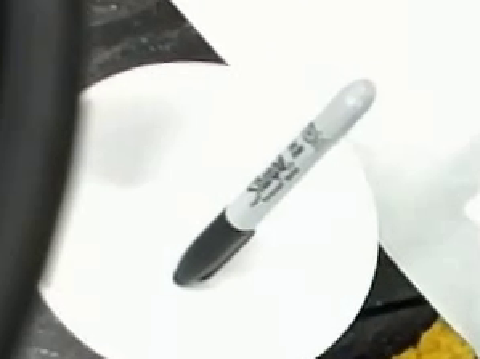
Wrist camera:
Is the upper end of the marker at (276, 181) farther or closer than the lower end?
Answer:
Closer
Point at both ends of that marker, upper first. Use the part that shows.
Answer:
(371, 82) and (177, 284)
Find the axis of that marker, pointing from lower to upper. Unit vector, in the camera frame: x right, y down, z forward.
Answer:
(0.45, -0.52, -0.73)
